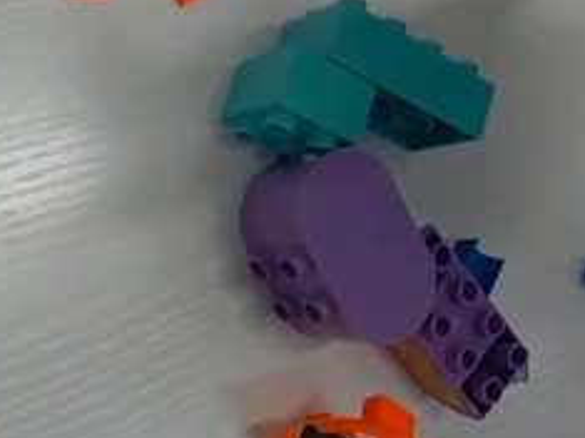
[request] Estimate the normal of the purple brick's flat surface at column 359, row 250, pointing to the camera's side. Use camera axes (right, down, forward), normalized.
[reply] x=0.56, y=-0.05, z=-0.83
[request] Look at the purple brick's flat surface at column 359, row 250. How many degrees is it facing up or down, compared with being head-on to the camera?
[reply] 2° up
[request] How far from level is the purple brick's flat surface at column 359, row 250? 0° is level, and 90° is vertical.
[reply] 1°
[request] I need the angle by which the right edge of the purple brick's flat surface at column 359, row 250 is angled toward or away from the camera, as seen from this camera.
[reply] 38° away
